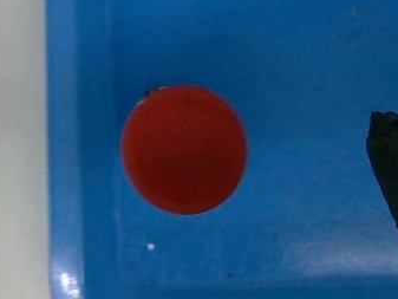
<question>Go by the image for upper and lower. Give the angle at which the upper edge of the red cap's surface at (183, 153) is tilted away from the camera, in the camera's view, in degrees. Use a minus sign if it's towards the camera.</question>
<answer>-3</answer>
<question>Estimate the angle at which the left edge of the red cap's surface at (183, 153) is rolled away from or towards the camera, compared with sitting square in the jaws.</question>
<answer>2 degrees away.</answer>
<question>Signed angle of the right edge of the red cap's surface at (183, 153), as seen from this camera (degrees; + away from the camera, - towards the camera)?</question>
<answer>3</answer>
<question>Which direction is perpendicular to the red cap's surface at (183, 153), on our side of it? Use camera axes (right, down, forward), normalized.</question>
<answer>x=0.08, y=0.05, z=-1.00</answer>
